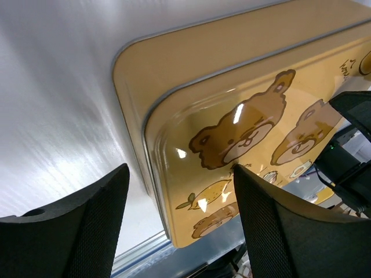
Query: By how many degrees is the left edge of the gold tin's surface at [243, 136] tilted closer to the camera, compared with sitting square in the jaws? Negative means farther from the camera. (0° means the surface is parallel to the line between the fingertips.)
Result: 28
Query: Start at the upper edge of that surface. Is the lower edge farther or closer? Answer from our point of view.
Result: Farther.
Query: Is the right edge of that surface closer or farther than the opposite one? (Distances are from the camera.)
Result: Farther.
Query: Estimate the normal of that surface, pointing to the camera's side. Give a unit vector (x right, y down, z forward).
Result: (0.48, 0.65, -0.59)
